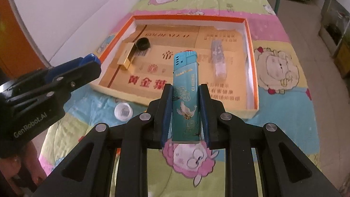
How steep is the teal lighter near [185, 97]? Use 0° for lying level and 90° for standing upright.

13 degrees.

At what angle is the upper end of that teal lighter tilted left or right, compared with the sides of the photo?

1 degree right.

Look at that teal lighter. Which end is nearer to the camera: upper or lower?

Lower.

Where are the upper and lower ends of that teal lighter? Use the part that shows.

[186, 51] and [185, 143]

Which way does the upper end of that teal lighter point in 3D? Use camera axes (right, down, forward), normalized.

x=0.04, y=-0.97, z=0.25

